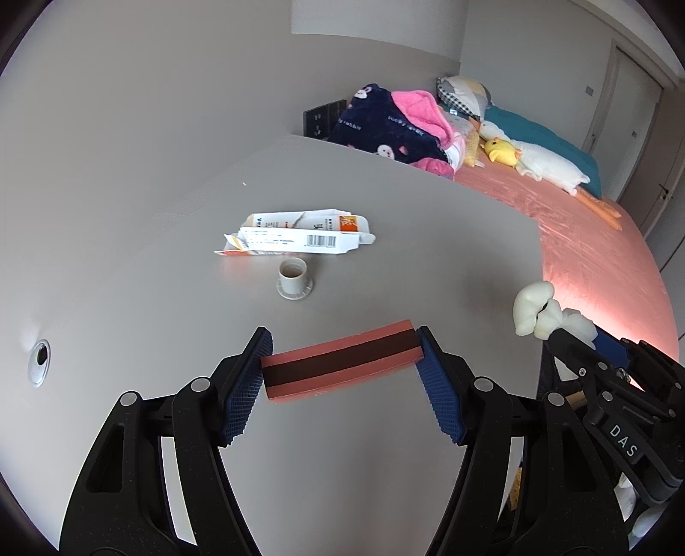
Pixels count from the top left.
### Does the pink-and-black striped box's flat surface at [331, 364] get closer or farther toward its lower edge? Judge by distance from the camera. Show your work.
Normal (right, down, forward): (0.02, -0.47, -0.88)
Result: Closer

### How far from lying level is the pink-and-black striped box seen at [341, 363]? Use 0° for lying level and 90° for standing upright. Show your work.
Ends: left [262, 382]; right [419, 338]
Axis, right to left (right, down, forward): (-0.96, 0.24, -0.14)
Up: (0.05, -0.62, -0.79)
Result: 5°

